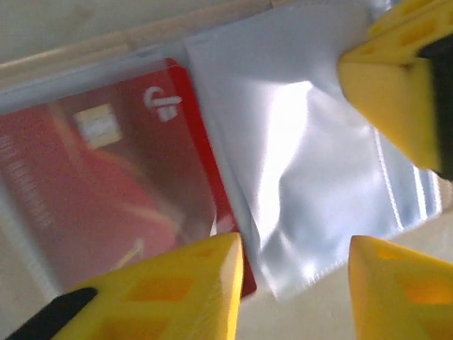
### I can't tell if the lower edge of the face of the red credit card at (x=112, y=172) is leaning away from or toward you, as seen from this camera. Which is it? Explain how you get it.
Normal (right, down, forward): x=0.06, y=0.31, z=-0.95
Result: away from me

